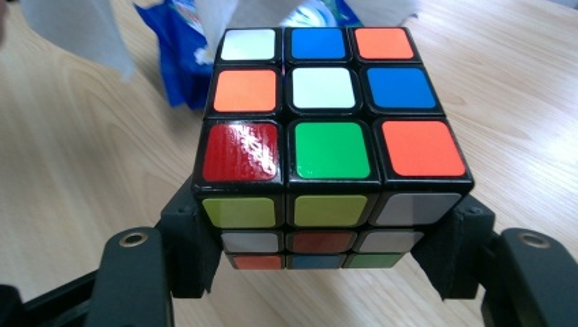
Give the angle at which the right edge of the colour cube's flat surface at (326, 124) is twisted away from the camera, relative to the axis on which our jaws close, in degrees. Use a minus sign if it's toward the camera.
-1

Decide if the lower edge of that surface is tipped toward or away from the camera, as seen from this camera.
Toward.

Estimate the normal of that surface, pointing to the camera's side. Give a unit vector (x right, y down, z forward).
x=-0.01, y=-0.49, z=-0.87

